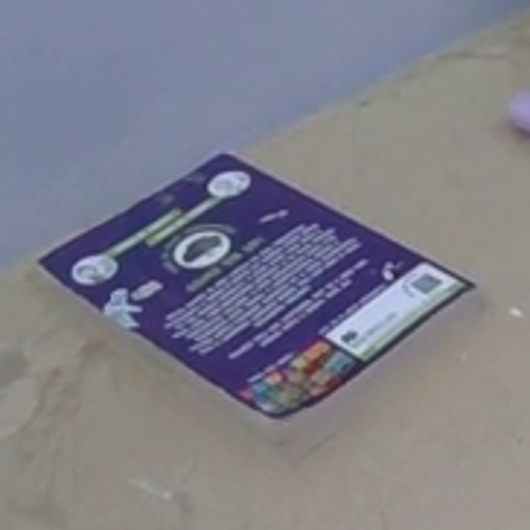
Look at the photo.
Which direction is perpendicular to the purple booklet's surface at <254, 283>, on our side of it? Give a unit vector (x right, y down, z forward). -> [-0.20, -0.79, -0.58]
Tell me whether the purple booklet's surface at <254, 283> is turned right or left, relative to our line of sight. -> Left
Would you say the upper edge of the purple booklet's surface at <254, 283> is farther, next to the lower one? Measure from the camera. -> Yes
